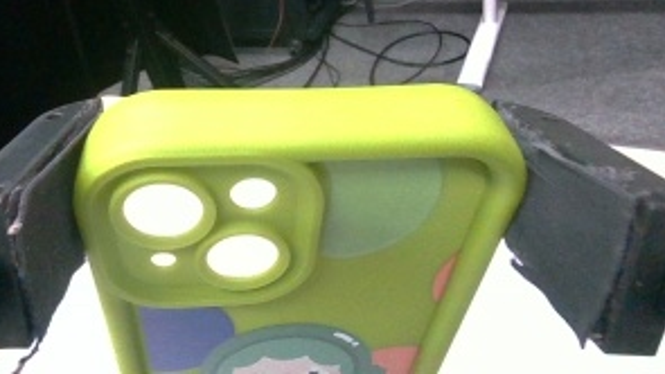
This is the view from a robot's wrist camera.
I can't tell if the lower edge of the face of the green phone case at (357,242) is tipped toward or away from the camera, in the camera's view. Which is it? away
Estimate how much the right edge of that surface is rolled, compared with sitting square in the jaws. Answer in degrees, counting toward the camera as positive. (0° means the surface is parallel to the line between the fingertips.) -3
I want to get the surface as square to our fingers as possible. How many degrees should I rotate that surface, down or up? turn it 12° up
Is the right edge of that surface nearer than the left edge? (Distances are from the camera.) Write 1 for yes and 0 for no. 0
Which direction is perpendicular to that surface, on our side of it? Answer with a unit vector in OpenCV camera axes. (0.21, 0.63, -0.75)
